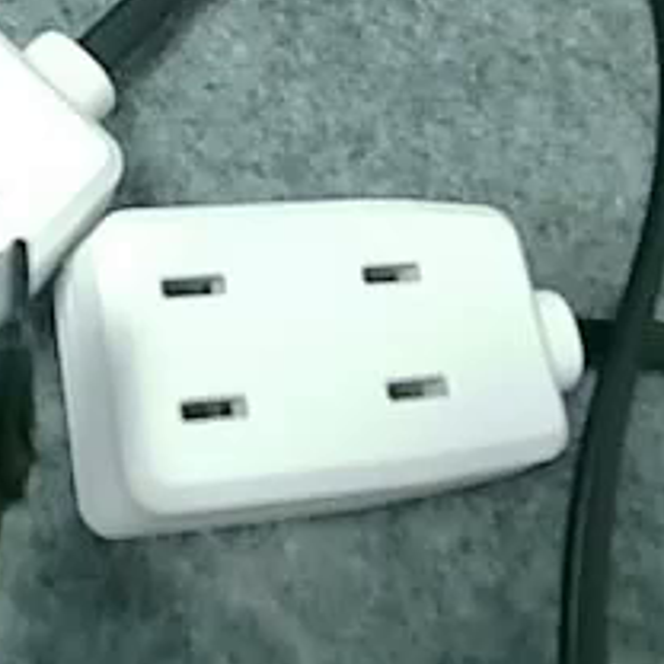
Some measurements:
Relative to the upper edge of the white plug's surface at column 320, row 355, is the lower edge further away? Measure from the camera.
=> no
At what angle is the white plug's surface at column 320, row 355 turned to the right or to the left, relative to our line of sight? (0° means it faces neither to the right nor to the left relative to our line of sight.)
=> 25 degrees to the right
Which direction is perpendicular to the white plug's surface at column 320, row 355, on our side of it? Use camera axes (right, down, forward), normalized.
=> [0.42, -0.22, -0.88]
